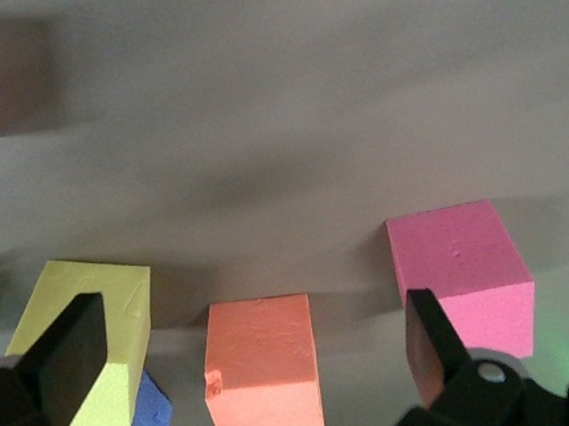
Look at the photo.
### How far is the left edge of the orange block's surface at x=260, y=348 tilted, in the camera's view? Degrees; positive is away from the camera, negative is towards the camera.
10

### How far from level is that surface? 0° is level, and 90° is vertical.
89 deg

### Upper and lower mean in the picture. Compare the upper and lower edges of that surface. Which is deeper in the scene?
the upper edge

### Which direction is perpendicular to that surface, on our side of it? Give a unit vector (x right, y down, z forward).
x=-0.12, y=-0.73, z=-0.67

